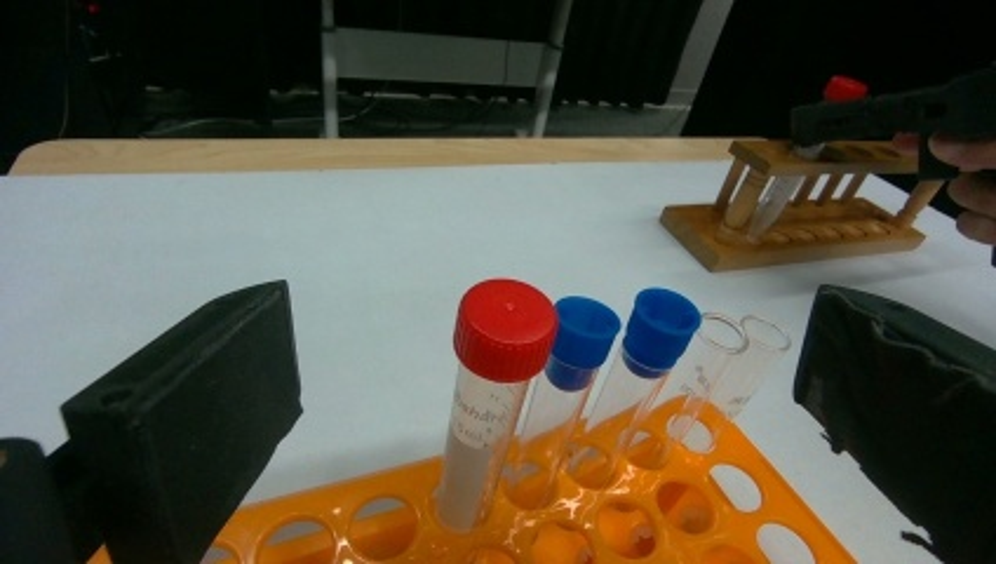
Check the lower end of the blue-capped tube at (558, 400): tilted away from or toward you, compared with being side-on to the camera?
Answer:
Away.
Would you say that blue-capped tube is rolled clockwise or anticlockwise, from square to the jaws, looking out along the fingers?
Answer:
Clockwise.
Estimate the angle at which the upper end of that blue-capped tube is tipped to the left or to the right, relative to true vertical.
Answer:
0°.
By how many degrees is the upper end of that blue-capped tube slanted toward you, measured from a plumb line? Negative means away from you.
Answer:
0
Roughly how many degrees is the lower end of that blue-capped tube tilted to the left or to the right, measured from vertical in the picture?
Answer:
Left by 20°.
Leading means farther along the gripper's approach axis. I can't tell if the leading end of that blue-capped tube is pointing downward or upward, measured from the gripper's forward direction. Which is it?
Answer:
Down.
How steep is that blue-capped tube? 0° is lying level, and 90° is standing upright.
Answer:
90°.
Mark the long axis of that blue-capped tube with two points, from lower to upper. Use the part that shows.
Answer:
(519, 506) and (595, 301)
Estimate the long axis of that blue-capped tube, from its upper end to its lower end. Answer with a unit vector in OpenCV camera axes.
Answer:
[-0.16, 0.77, 0.61]
